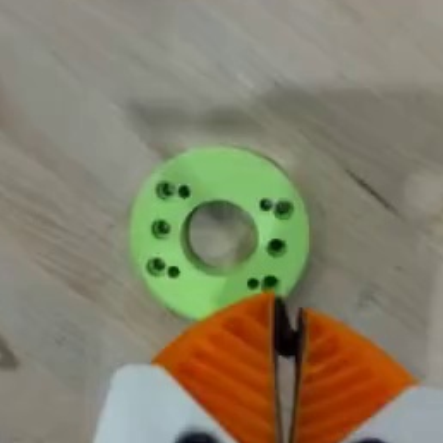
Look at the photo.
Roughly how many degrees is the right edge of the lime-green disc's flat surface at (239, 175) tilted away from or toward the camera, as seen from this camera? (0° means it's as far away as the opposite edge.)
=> toward by 2 deg
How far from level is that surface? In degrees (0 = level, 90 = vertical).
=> 0 deg
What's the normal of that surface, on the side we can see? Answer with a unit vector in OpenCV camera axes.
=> [-0.06, 0.11, -0.99]
